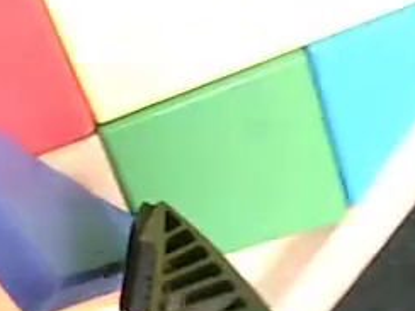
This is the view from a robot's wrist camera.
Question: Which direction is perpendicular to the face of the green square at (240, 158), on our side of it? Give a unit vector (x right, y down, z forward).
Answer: x=0.31, y=0.48, z=-0.82

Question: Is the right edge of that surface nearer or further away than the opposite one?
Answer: further away

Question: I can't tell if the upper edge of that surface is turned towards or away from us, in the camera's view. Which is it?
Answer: towards us

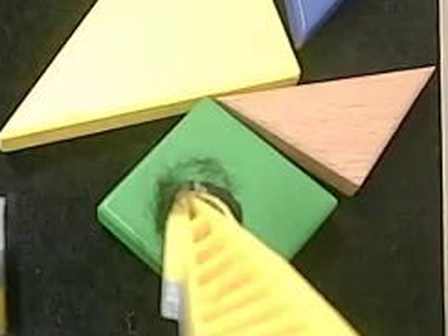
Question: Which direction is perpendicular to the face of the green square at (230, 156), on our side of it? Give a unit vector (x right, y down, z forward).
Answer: x=0.17, y=-0.30, z=-0.94

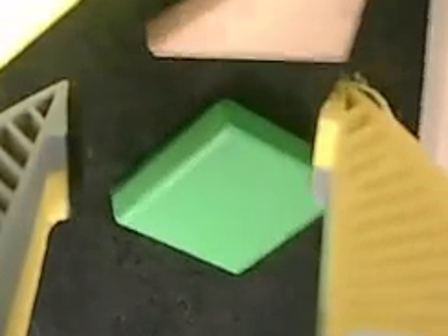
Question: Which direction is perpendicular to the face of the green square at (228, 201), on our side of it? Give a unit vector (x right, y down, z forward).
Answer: x=0.16, y=0.78, z=-0.61

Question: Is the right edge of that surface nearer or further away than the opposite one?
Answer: further away

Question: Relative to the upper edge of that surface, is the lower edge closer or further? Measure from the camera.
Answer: further

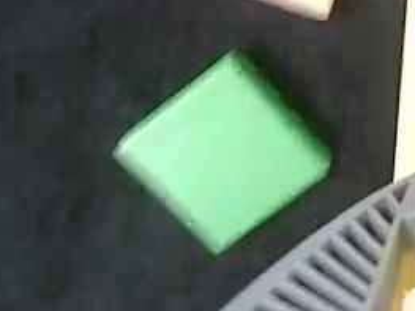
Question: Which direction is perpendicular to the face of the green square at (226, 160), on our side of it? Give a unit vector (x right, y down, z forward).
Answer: x=-0.21, y=0.39, z=-0.90

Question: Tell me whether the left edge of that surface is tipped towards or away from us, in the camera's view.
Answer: away from us

